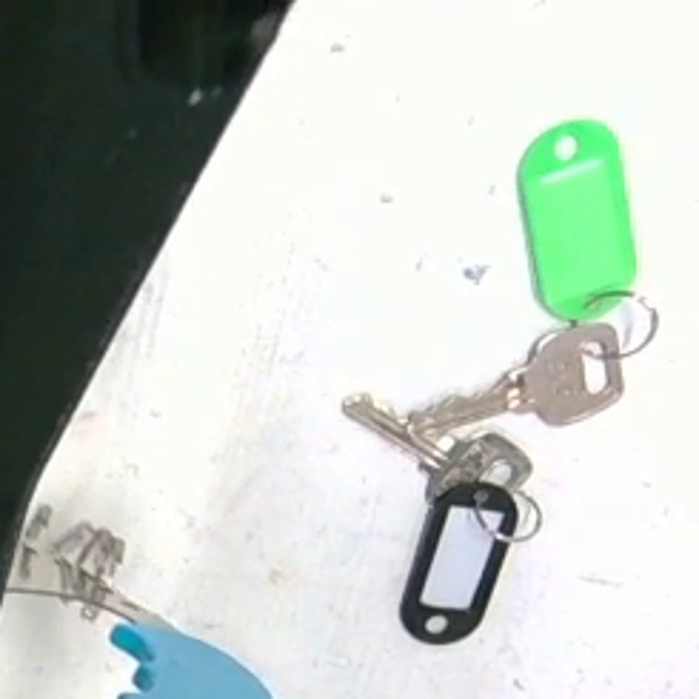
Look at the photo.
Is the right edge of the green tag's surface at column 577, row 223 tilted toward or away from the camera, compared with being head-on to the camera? Away.
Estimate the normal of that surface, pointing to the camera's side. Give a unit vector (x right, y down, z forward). [0.21, 0.07, -0.98]
